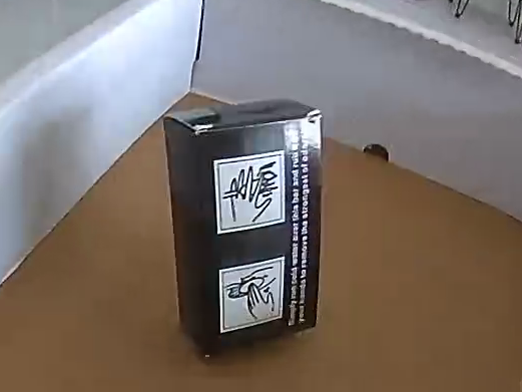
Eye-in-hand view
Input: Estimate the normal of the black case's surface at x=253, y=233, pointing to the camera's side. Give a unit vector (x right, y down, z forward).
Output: [0.51, 0.34, -0.79]
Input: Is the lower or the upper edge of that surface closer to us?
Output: upper
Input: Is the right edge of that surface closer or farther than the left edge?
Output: farther
